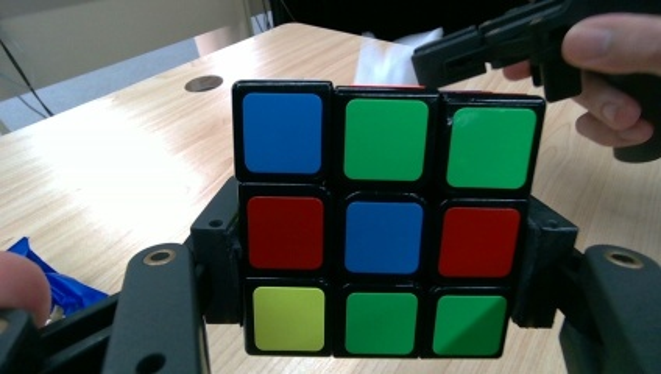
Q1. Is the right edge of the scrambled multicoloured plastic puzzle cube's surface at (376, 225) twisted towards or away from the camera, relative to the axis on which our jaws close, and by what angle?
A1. Towards by 1 degree.

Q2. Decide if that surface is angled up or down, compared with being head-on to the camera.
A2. Down.

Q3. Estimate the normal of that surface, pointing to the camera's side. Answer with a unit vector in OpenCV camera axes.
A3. (-0.02, 0.22, -0.98)

